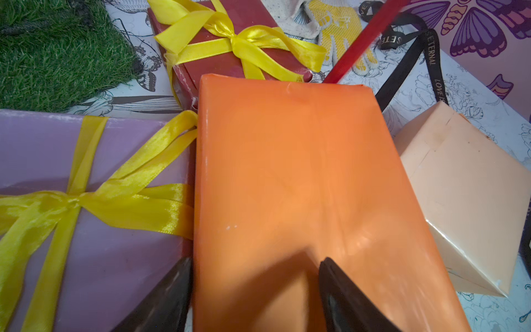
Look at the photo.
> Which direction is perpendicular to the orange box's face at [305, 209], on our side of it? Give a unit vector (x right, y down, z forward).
(0.22, -0.37, -0.90)
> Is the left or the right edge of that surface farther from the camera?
right
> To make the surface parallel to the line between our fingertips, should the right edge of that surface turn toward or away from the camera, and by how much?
turn it toward the camera by 10°
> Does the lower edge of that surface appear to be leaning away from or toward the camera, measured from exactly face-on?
toward
